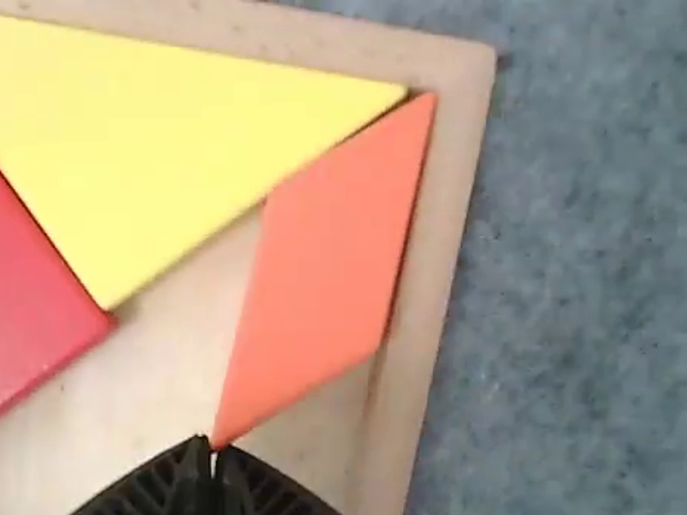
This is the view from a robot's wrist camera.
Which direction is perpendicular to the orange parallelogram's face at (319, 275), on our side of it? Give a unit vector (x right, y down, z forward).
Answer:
x=0.13, y=-0.06, z=-0.99
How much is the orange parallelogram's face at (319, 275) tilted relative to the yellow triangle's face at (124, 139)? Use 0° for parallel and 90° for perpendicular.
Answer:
2°.
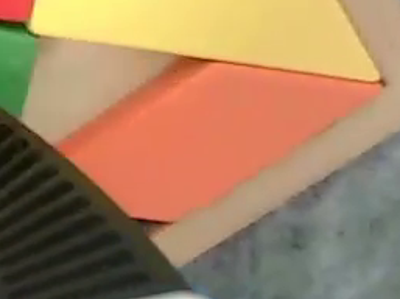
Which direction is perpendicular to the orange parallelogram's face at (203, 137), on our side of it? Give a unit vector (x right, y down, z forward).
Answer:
x=0.34, y=0.46, z=-0.82
